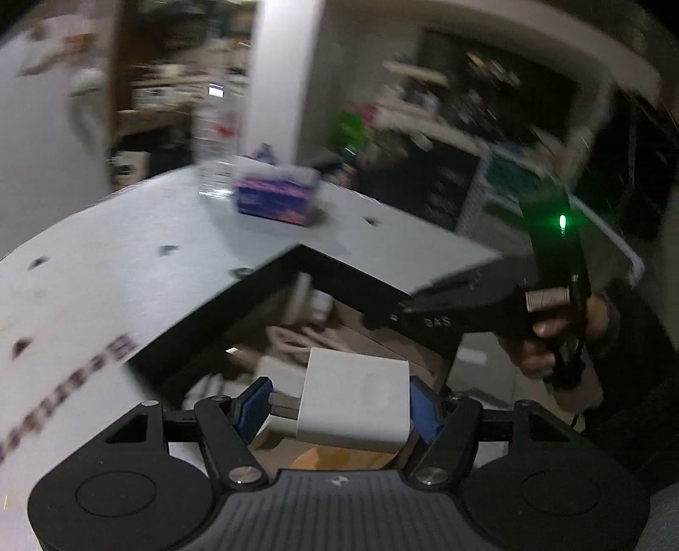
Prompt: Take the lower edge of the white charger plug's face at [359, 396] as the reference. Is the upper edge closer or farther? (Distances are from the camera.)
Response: Farther.

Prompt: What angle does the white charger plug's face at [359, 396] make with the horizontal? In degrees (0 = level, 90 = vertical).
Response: 8°.

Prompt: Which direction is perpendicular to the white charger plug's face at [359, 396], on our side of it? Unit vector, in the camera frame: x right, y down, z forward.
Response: [0.06, -0.75, -0.66]

